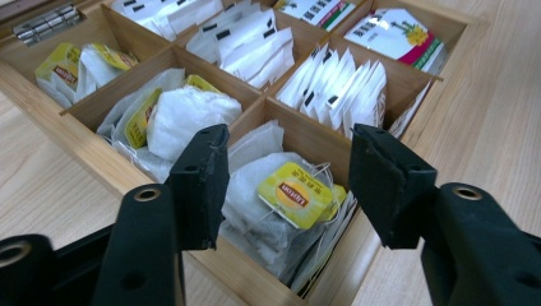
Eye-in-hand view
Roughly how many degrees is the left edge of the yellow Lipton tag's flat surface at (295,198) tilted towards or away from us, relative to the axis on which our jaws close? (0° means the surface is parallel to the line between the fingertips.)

towards by 17°

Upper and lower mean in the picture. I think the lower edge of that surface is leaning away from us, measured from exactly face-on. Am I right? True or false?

false

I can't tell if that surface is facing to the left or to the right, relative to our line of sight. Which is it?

right

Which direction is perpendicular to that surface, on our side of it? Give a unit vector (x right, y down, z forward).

(0.30, -0.70, -0.65)

